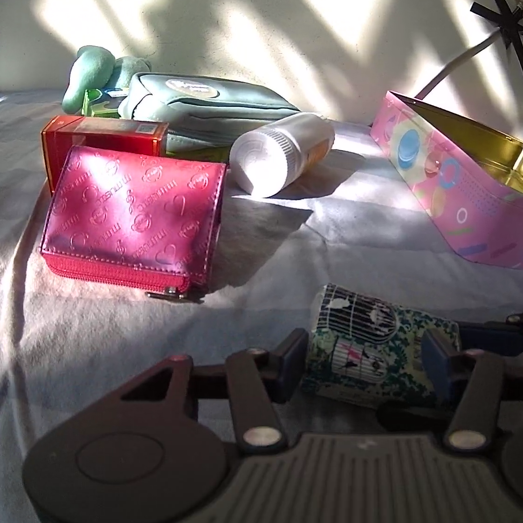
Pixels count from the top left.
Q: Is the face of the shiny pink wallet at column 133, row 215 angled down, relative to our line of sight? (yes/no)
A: No.
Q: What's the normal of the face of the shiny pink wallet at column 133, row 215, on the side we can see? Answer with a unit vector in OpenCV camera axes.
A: [0.13, -0.18, -0.98]
